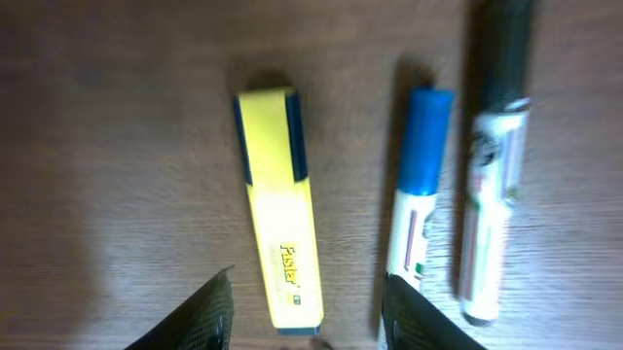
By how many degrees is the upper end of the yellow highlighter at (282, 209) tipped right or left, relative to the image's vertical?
Left by 6°
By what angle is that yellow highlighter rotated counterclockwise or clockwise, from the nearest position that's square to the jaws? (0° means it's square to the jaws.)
Counterclockwise by 4°
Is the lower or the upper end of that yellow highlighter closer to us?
Upper
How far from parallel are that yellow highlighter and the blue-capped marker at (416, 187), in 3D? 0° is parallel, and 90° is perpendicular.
4°
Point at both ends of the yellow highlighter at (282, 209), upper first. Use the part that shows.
(268, 89) and (296, 338)
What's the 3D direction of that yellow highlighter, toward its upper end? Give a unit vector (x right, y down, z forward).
(-0.06, -0.92, -0.40)
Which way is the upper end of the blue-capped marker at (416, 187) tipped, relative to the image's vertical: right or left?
Right
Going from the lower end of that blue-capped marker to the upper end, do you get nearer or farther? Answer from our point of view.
Nearer
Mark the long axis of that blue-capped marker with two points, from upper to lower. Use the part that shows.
(429, 88) and (402, 286)
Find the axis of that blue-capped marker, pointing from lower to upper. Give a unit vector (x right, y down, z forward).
(0.00, -0.93, -0.38)
